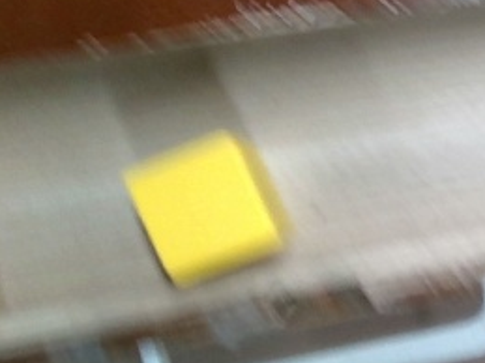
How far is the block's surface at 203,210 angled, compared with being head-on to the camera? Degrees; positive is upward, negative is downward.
6
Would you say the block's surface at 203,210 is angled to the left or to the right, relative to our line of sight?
To the left.
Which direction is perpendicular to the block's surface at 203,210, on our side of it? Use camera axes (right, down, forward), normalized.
x=-0.25, y=-0.13, z=-0.96
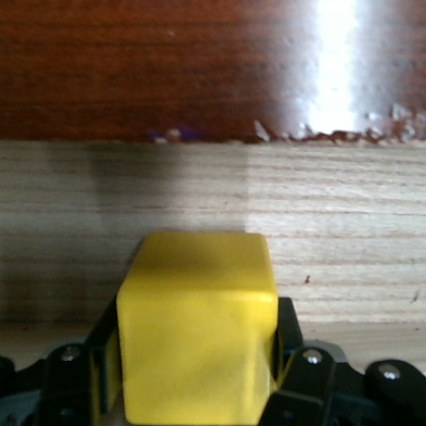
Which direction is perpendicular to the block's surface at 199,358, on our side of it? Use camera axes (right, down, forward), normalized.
x=-0.06, y=0.24, z=-0.97
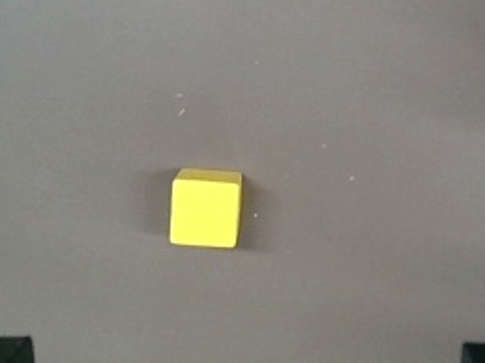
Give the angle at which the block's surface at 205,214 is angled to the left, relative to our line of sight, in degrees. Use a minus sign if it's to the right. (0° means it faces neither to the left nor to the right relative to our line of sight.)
5
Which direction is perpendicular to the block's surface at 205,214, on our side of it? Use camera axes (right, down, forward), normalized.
x=-0.04, y=0.14, z=-0.99
